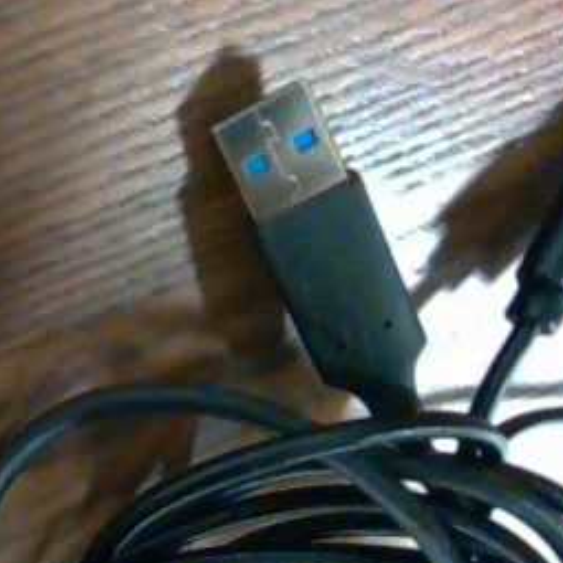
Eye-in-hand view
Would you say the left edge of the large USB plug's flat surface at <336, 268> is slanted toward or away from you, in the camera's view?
toward me
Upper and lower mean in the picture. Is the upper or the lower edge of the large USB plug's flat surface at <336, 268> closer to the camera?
the upper edge
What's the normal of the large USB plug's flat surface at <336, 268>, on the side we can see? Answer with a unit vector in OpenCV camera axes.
[0.27, 0.25, -0.93]
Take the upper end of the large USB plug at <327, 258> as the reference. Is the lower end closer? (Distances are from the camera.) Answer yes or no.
no
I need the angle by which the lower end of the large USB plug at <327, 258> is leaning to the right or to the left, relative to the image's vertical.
24° to the right
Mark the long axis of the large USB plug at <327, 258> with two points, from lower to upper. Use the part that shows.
<395, 415> and <258, 100>
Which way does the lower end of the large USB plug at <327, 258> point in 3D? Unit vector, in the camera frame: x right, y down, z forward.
[0.39, 0.85, 0.35]
